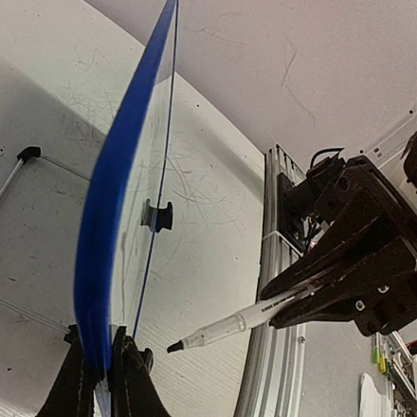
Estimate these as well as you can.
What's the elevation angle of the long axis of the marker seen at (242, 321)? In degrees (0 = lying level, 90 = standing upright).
29°
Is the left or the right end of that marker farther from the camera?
right
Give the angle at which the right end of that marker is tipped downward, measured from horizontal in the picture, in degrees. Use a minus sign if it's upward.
-24
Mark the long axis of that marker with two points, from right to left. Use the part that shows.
(314, 284) and (167, 350)
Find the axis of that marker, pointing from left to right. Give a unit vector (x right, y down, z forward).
x=0.87, y=-0.24, z=0.44
